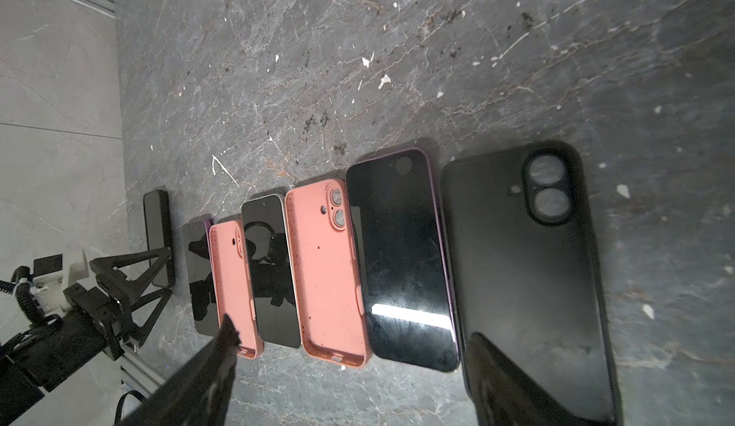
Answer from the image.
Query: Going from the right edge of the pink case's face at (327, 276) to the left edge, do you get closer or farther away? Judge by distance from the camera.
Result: farther away
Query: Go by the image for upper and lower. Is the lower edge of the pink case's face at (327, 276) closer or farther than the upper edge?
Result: farther
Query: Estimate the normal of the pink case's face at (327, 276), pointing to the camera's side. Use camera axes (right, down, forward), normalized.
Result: x=-0.48, y=0.08, z=-0.87
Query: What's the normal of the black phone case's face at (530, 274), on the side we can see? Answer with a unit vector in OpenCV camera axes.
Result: x=-0.51, y=0.09, z=-0.86
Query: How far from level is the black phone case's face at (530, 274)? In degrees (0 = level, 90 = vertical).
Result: 1 degree
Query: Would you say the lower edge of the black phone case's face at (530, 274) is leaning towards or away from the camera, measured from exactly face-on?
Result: away
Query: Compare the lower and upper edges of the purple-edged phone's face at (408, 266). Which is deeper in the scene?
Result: lower
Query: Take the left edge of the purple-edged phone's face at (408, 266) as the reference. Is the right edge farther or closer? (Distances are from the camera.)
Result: closer
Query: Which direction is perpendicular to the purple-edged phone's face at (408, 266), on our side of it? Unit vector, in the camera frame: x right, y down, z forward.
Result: x=-0.52, y=0.10, z=-0.85
